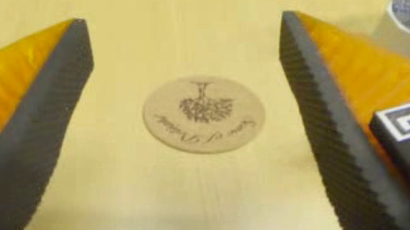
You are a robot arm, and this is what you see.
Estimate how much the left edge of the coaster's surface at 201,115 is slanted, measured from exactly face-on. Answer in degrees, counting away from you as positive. -5
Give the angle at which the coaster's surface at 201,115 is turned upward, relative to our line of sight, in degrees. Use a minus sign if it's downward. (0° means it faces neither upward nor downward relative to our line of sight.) 31
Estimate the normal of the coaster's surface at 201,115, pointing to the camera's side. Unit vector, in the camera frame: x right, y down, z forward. (0.08, -0.52, -0.85)
